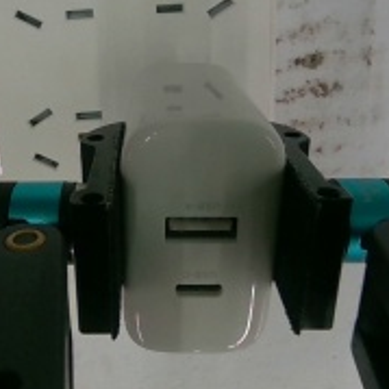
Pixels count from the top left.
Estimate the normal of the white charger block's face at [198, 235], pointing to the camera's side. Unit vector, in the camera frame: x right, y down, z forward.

x=0.12, y=0.39, z=-0.91

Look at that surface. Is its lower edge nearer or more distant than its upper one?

more distant

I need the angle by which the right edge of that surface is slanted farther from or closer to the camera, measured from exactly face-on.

8 deg farther from the camera

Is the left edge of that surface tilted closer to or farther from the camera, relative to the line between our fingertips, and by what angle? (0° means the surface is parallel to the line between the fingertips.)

1 deg closer to the camera

